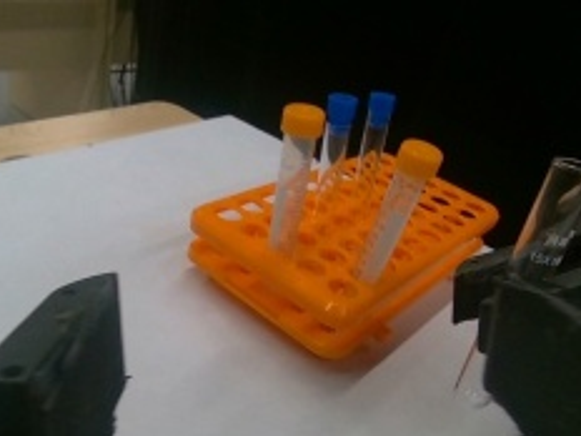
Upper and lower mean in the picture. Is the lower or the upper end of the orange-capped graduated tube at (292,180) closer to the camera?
Upper.
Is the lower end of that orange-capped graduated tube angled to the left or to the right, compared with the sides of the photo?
Left.
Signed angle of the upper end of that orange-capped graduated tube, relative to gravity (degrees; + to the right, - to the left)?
-6
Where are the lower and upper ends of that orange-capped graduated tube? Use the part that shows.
(279,253) and (306,103)
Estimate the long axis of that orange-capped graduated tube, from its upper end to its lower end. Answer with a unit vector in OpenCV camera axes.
(-0.16, 0.87, 0.48)
